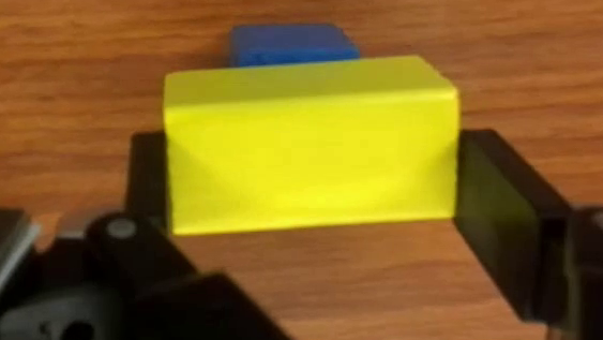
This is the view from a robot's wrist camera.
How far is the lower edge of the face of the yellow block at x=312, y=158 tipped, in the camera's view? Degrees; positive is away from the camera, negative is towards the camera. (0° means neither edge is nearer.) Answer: 18
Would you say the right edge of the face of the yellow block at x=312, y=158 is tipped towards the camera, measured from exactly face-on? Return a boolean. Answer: False
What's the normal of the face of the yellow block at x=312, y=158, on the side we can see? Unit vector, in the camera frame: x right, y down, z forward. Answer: (0.12, 0.33, -0.94)
